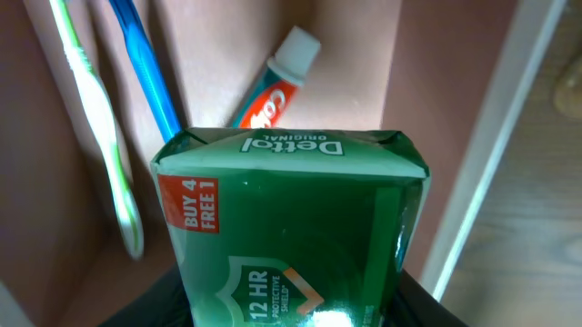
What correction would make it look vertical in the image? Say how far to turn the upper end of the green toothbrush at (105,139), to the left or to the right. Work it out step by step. Ends: upper (62,0); lower (141,257)
Result: Turn it to the right by 17°
